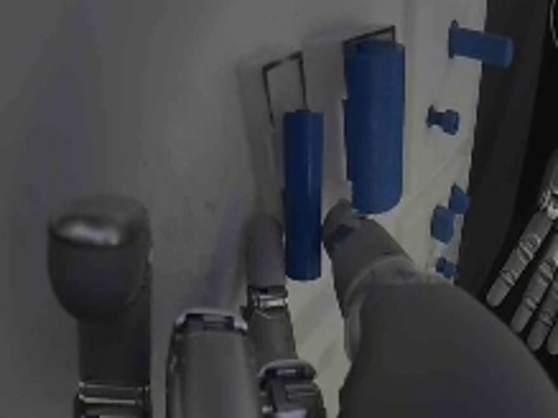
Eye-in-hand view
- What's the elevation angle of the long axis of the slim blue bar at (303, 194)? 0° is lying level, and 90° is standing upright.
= 0 degrees.
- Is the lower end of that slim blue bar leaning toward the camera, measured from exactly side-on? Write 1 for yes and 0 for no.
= 0
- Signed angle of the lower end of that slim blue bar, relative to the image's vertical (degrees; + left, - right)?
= 1
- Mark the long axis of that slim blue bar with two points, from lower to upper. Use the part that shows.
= (302, 279) and (304, 108)
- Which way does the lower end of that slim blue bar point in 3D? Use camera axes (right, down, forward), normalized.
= (0.03, 0.93, 0.37)
